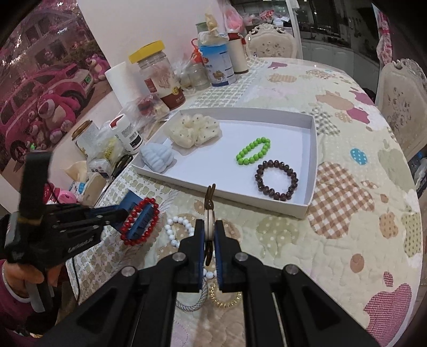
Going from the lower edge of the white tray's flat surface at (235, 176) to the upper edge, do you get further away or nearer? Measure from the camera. Further away.
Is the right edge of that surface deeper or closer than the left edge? Closer.
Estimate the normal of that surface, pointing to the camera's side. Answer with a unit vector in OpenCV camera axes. [-0.26, -0.63, -0.73]
